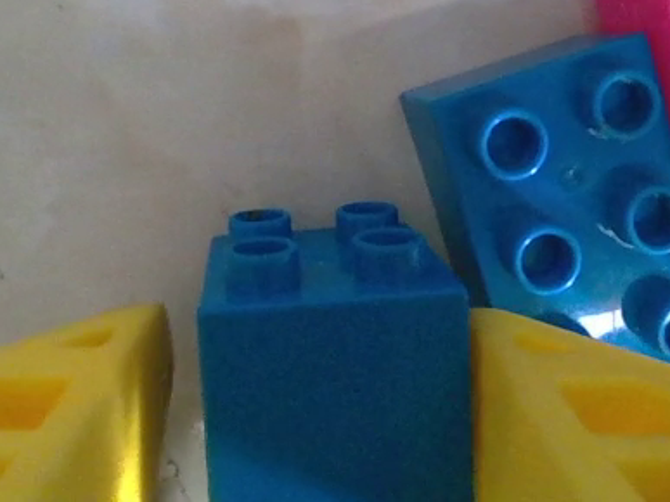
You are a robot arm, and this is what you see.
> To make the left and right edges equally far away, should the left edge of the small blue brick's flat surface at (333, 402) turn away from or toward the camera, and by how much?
turn it away from the camera by 2 degrees
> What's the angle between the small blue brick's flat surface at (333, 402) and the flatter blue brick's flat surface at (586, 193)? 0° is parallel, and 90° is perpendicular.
3 degrees
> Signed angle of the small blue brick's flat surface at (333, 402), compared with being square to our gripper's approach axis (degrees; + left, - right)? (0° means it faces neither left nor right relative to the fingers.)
0
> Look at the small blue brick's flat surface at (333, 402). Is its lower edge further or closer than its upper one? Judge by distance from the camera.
further
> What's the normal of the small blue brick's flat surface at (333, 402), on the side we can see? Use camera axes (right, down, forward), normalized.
[0.04, 0.26, -0.97]
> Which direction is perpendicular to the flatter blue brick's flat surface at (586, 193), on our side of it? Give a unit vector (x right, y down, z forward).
[0.06, 0.31, -0.95]
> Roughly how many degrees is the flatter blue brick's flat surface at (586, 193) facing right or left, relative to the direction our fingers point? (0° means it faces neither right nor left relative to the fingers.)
right by 1 degree
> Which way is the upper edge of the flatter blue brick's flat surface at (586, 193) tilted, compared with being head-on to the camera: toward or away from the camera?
toward the camera
